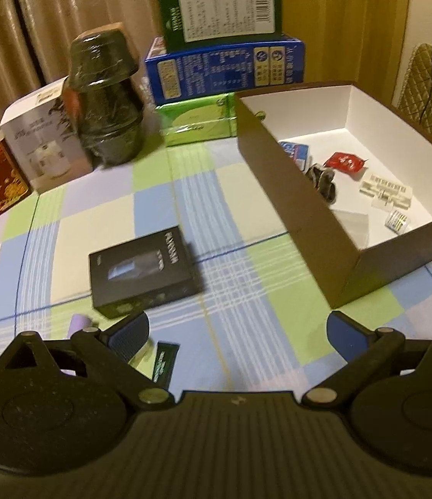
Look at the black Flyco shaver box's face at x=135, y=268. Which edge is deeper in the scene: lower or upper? The upper edge
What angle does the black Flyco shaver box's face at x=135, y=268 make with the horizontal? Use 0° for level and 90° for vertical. 5°
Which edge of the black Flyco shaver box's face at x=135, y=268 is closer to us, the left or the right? The right edge
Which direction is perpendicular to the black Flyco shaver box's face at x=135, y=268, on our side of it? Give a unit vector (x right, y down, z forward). (-0.08, -0.52, -0.85)
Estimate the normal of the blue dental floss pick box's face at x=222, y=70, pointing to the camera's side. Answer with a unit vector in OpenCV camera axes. (0.14, 0.80, -0.59)
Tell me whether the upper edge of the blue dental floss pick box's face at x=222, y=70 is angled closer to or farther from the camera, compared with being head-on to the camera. Closer to the camera
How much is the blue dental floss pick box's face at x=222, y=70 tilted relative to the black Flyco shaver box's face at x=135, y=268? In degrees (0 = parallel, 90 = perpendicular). 85°
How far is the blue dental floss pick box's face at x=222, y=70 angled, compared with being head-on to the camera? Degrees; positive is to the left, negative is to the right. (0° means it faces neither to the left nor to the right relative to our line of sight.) -8
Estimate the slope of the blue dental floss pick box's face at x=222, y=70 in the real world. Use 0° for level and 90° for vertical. 90°
